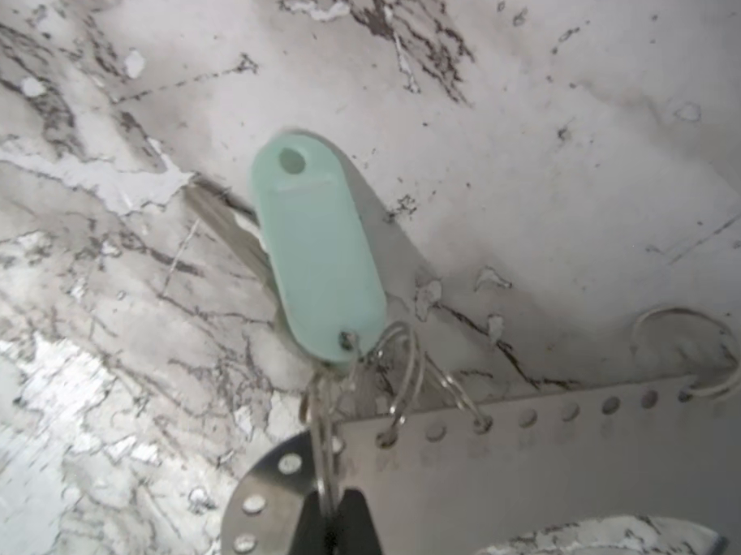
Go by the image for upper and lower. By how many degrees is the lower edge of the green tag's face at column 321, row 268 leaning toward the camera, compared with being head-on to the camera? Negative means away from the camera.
2
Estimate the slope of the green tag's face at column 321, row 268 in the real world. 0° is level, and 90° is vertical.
16 deg
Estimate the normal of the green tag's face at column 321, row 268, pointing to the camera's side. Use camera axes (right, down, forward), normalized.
[0.20, -0.02, -0.98]
